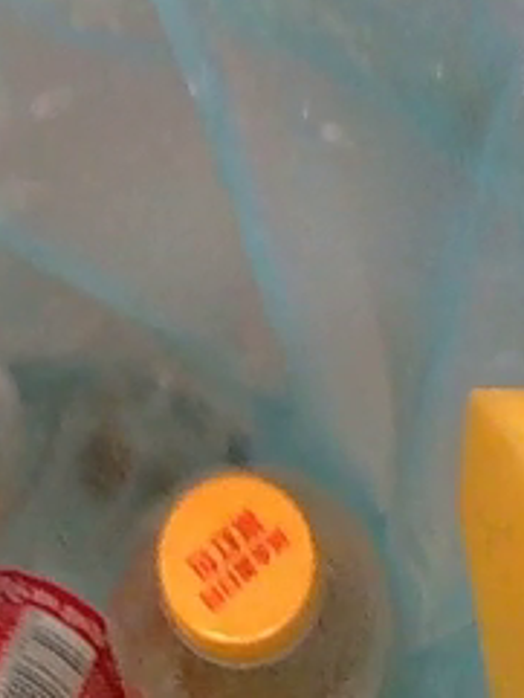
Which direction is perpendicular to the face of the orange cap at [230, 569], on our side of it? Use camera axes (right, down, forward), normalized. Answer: (0.01, -0.39, -0.92)
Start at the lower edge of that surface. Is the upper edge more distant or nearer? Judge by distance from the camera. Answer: More distant
